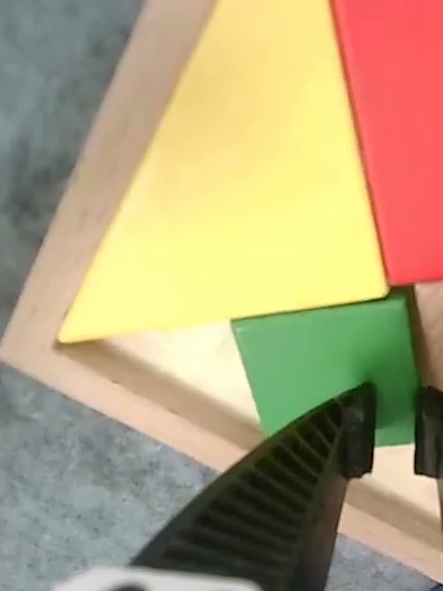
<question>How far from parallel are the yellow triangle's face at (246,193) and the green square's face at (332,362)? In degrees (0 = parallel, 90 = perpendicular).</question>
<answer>2°</answer>
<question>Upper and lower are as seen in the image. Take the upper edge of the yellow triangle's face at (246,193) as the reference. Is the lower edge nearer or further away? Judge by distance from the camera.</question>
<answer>Further away</answer>
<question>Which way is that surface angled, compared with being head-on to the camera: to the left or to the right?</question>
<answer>Left</answer>
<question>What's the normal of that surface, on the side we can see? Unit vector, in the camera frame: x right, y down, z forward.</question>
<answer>(-0.32, 0.42, -0.85)</answer>
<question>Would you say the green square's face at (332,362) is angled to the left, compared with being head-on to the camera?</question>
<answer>Yes</answer>
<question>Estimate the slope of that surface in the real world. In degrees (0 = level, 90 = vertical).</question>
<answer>4°</answer>
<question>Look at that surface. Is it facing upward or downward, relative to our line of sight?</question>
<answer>Down</answer>
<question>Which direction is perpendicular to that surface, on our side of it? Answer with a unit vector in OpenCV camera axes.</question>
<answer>(-0.35, 0.41, -0.84)</answer>
